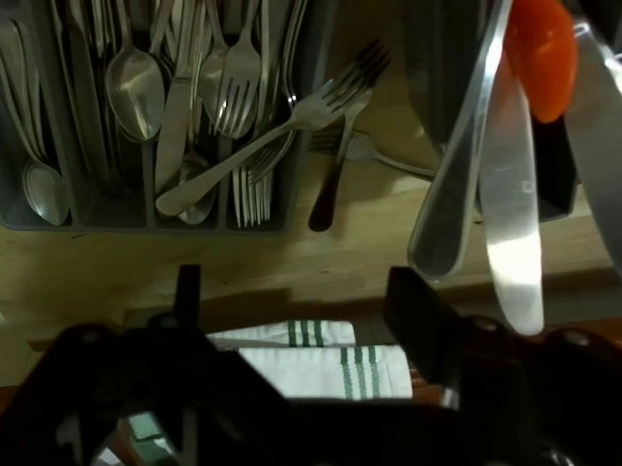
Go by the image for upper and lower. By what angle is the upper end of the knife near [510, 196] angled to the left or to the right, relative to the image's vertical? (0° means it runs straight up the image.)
3° left
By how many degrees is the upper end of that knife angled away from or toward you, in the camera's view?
1° toward
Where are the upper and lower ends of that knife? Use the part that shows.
[504, 55] and [517, 334]
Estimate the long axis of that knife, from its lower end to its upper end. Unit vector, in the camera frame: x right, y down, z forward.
[-0.07, -1.00, -0.06]
